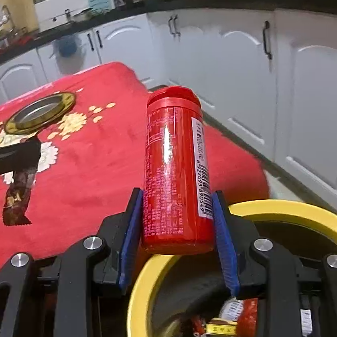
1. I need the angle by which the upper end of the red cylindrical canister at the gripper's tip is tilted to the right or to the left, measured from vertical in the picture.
to the left by 3 degrees
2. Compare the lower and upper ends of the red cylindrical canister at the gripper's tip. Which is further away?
the upper end
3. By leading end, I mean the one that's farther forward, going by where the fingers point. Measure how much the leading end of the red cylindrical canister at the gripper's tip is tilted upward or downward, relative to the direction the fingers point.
upward by 39 degrees
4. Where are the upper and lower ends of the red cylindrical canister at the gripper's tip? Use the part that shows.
172,86 and 180,255
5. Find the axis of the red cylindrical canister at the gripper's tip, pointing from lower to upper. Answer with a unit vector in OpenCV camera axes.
(-0.03, -0.88, 0.48)
